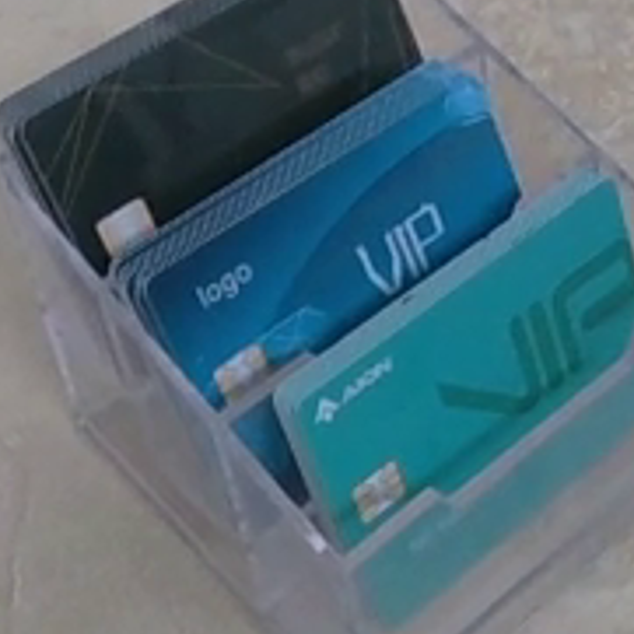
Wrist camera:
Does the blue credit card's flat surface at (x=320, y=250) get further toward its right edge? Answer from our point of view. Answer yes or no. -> yes
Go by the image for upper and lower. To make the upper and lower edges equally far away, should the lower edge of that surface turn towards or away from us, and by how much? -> turn it 3° towards us
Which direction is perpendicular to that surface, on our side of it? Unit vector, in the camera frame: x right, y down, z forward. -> x=0.55, y=0.08, z=-0.83
